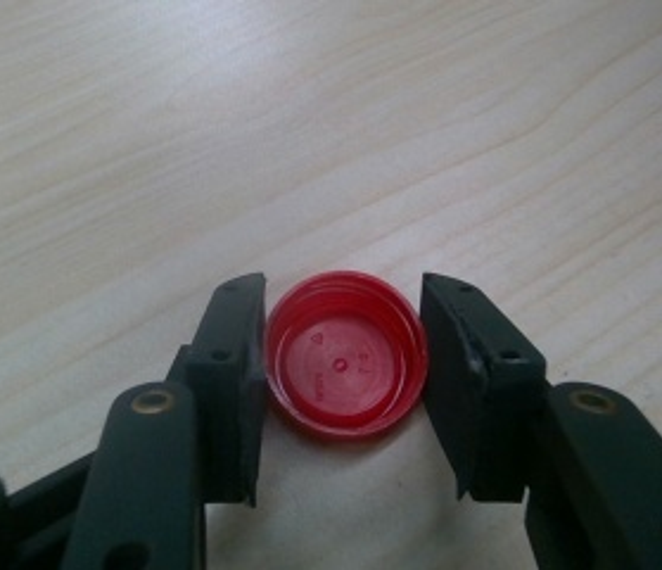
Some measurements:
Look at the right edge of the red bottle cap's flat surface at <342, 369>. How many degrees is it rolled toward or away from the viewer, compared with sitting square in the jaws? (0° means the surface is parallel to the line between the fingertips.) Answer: 0°.
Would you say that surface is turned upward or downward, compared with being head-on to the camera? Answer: Up.
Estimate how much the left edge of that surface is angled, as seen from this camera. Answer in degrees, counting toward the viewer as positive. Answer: 6
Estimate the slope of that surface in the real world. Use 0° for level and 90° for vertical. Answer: 1°.
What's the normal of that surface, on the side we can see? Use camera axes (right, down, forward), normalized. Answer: x=0.07, y=-0.44, z=-0.90
